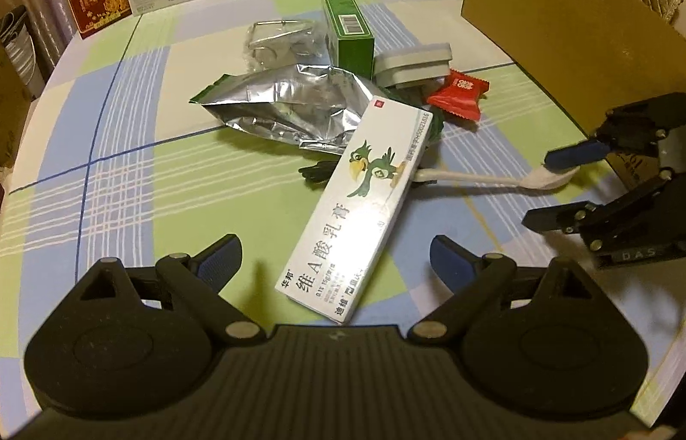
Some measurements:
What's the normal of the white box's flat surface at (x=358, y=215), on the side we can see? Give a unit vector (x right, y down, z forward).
x=-0.09, y=-0.24, z=-0.97
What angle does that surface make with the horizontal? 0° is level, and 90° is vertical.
15°
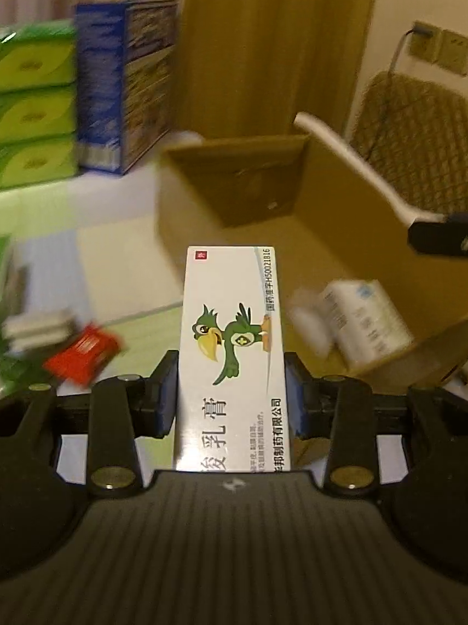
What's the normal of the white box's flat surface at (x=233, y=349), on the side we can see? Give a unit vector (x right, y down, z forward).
x=0.01, y=-0.51, z=-0.86
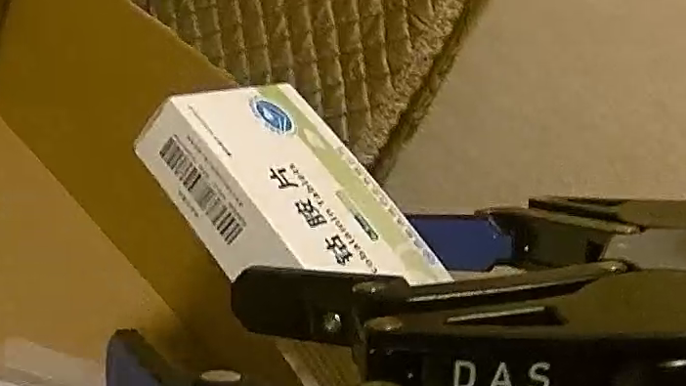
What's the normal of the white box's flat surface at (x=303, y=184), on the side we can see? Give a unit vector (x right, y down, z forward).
x=0.60, y=-0.63, z=-0.49
